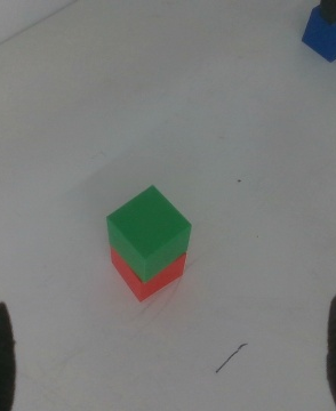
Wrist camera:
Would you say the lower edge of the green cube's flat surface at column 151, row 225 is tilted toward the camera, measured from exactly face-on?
Yes
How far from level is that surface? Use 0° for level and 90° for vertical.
4 degrees
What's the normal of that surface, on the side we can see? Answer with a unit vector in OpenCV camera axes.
x=0.02, y=-0.48, z=-0.88
